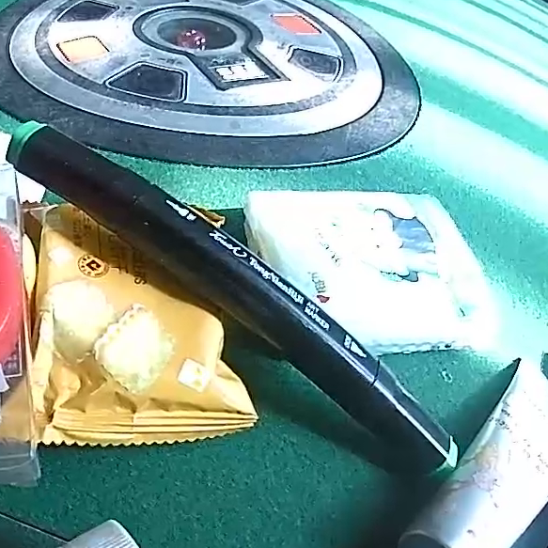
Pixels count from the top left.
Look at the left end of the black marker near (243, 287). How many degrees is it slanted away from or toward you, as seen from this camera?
6 deg toward
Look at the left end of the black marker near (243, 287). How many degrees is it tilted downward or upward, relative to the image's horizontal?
37 deg up
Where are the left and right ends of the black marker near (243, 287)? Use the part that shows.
(11, 138) and (449, 470)
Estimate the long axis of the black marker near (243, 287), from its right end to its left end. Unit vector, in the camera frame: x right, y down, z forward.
(-0.79, -0.60, -0.11)
